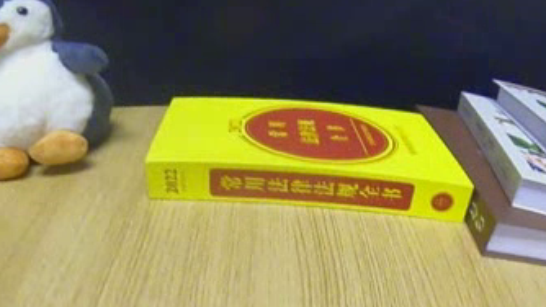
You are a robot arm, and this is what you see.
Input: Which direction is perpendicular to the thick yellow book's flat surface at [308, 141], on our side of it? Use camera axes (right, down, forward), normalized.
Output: (0.04, -0.90, -0.43)
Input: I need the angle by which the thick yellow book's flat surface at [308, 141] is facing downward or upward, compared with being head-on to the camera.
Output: 66° upward
